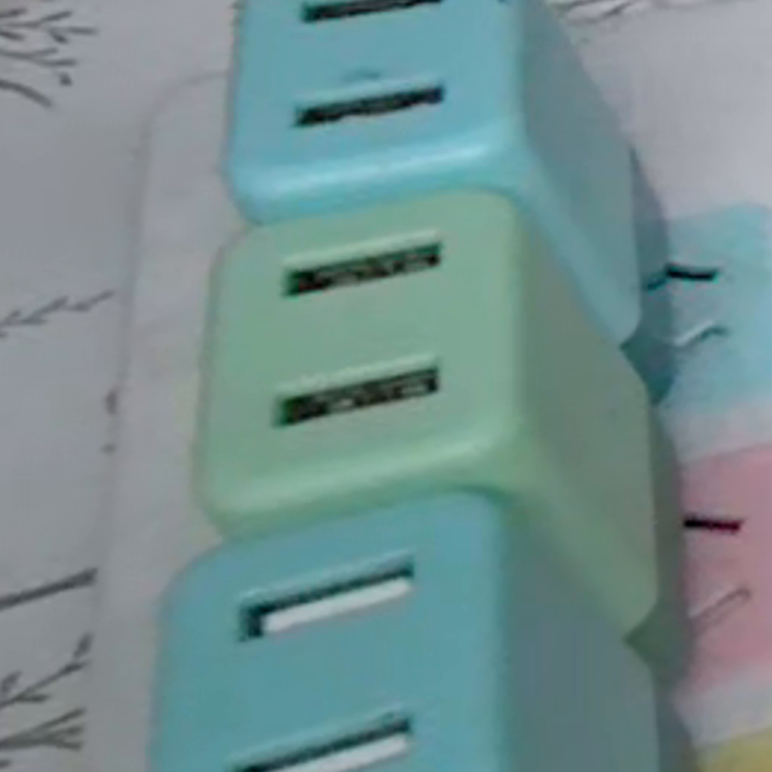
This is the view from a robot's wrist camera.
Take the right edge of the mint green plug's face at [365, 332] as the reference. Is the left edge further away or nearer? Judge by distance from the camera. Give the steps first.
Normal (right, down, forward): [-0.37, -0.65, -0.66]
Result: Further away
